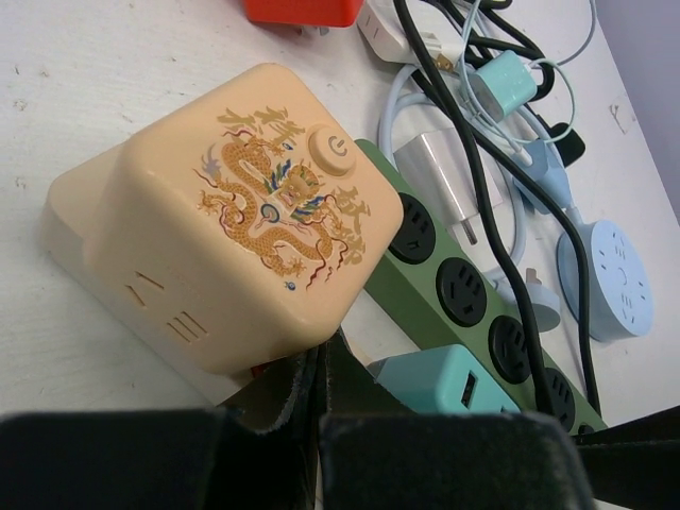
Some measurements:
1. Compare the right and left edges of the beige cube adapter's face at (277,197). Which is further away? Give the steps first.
Normal (right, down, forward): (0.54, -0.26, -0.80)
Result: right
